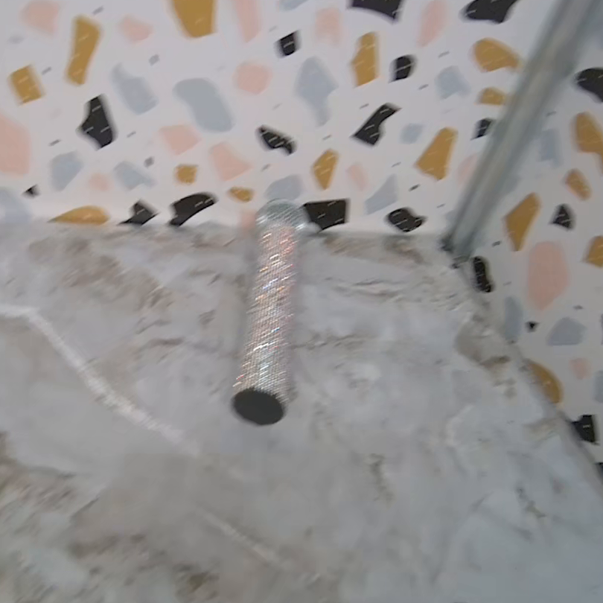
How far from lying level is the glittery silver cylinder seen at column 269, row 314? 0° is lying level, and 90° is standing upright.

3 degrees

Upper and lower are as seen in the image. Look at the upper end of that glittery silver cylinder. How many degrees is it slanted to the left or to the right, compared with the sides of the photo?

6 degrees right

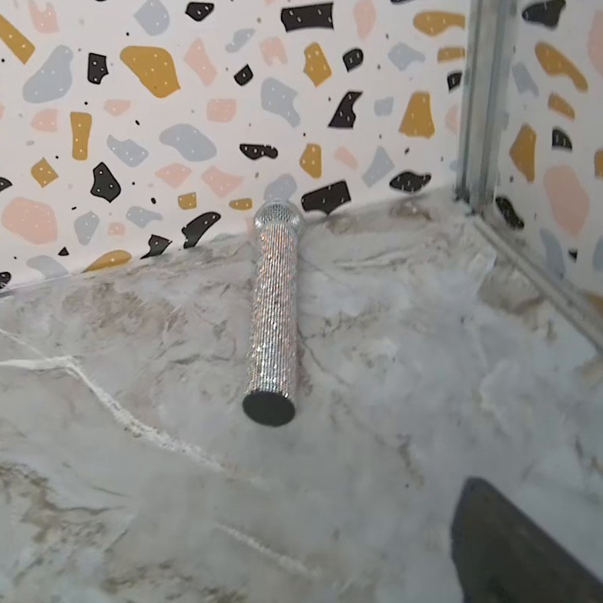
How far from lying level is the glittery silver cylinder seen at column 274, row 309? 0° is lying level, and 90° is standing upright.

2 degrees

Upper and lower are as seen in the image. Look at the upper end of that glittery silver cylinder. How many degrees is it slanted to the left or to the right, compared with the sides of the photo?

1 degree right

